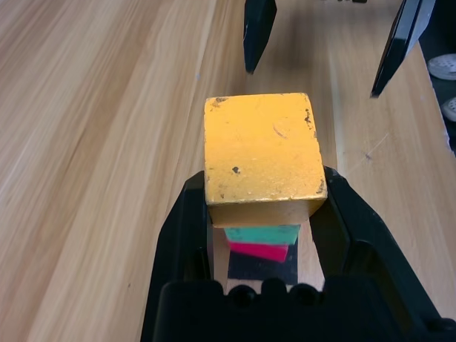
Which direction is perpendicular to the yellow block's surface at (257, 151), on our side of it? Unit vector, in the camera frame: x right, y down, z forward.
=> [-0.04, -0.37, -0.93]
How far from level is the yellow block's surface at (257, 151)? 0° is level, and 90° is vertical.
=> 7°
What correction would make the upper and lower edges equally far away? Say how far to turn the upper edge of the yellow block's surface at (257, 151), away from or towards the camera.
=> turn it towards the camera by 26°
